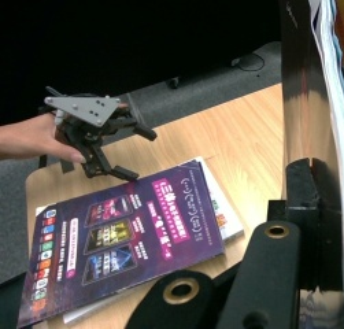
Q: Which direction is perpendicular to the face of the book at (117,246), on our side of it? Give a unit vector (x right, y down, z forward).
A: x=-0.28, y=-0.66, z=-0.70
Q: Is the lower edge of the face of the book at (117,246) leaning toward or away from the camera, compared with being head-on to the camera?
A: toward
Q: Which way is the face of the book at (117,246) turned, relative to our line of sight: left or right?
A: left
